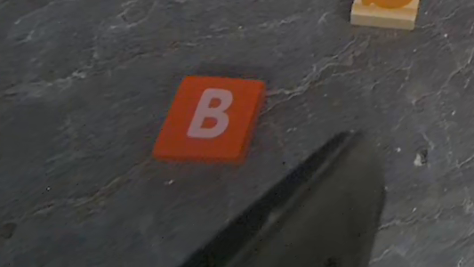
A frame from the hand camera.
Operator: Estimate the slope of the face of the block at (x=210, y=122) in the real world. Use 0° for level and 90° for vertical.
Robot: 1 deg
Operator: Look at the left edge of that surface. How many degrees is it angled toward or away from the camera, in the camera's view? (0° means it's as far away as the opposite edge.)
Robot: 9 deg away
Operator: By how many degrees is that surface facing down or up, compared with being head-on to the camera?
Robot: 13 deg up
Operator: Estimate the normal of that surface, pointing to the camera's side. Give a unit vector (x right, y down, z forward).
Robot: [-0.13, -0.21, -0.97]
